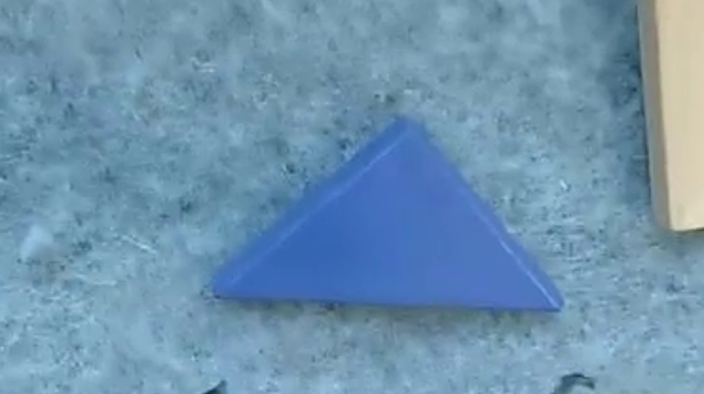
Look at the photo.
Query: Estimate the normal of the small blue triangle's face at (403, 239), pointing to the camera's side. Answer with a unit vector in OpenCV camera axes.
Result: (0.06, 0.26, -0.96)
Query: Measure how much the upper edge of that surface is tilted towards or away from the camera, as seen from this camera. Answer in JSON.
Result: {"direction": "towards", "degrees": 18}
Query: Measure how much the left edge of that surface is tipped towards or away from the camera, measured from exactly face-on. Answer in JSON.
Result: {"direction": "towards", "degrees": 7}
